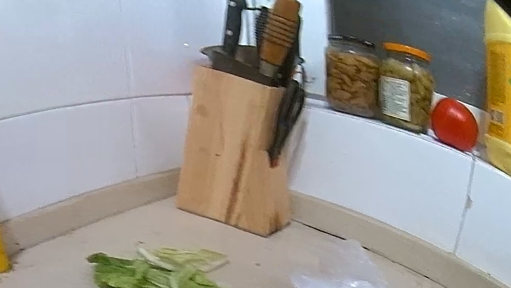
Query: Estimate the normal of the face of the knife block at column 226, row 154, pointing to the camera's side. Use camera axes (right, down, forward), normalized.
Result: [-0.47, 0.11, -0.87]
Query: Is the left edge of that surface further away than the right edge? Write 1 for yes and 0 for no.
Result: 1
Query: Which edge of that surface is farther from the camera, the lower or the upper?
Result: The lower edge
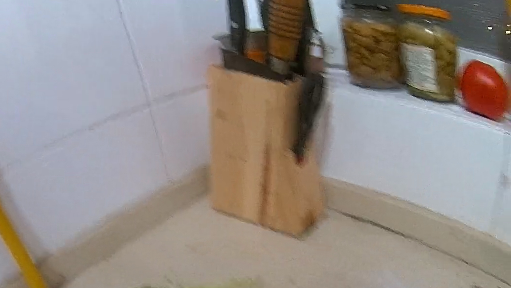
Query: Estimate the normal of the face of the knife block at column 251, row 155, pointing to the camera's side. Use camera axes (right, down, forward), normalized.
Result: [-0.55, 0.32, -0.77]
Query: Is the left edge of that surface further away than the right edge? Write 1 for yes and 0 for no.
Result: 1
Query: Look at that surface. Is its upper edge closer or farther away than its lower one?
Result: Closer
